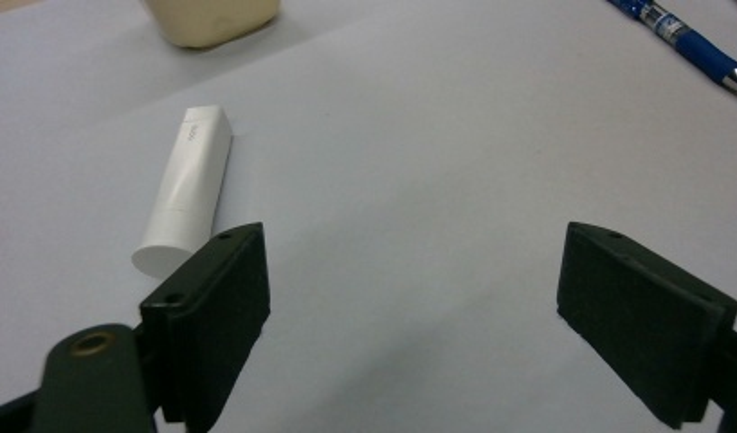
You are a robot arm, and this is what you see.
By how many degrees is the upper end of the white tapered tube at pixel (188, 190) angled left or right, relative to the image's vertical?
right by 17°
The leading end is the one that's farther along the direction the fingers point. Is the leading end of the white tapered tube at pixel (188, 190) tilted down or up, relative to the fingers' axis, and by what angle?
up by 34°
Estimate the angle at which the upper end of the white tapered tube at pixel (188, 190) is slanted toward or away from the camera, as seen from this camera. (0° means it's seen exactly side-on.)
away from the camera by 41°
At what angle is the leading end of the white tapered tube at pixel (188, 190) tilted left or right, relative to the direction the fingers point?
left by 6°
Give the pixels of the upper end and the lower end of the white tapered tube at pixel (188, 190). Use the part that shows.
(214, 105) and (162, 278)
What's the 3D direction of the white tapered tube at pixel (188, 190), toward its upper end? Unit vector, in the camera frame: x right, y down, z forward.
[-0.06, -0.78, 0.62]
